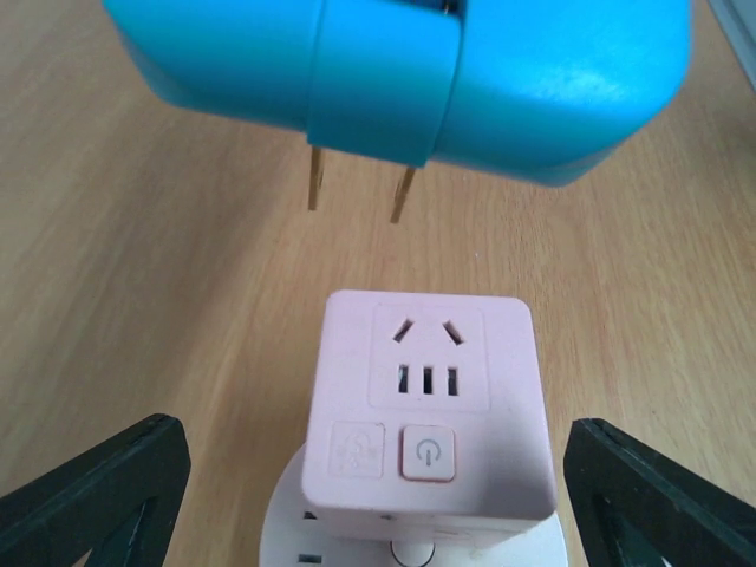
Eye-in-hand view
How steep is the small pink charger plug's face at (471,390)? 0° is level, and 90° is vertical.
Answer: 1°
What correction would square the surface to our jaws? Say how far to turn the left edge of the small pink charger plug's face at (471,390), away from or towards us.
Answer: turn it towards us by 1°
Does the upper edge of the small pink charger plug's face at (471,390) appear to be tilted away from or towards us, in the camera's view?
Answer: away from us
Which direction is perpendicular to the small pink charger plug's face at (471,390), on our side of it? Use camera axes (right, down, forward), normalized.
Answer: x=-0.01, y=-0.56, z=-0.83
